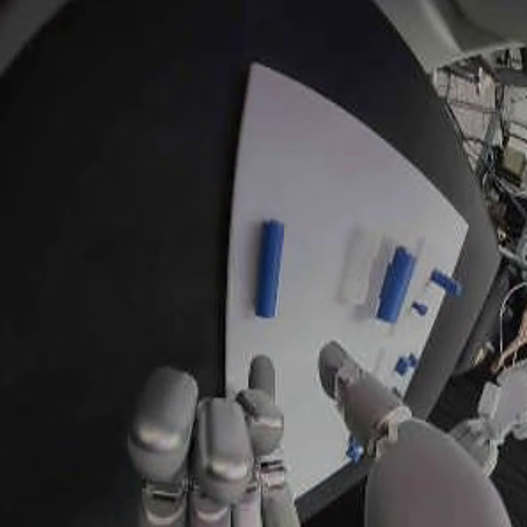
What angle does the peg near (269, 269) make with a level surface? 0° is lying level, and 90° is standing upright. 5°
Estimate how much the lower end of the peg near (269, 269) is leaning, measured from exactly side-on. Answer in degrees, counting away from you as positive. 9
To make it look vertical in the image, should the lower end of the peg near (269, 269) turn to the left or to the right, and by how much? Turn it 5° right
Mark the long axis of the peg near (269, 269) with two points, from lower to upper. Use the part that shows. (265, 318) and (274, 220)
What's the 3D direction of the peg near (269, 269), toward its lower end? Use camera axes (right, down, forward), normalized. x=-0.10, y=0.99, z=0.13
